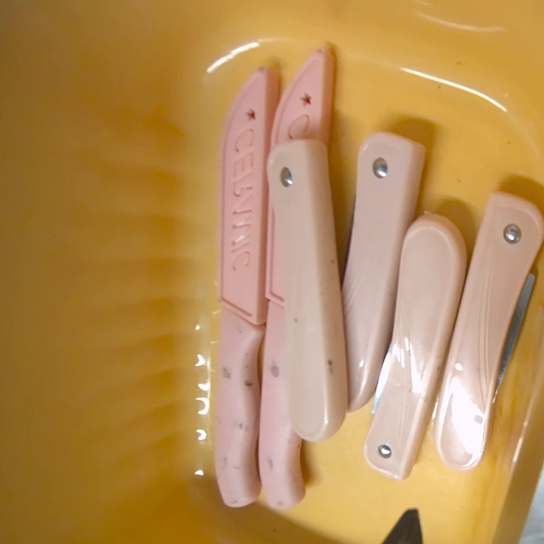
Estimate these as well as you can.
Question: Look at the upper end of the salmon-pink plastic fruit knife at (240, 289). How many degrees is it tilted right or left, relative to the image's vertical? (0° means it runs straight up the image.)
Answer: 2 deg right

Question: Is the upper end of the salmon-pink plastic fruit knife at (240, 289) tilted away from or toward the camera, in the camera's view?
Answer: toward

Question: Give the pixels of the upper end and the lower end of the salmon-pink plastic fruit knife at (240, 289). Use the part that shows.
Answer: (248, 60) and (234, 507)

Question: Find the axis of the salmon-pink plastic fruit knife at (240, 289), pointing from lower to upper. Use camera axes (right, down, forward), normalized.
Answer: (0.07, -0.98, -0.19)

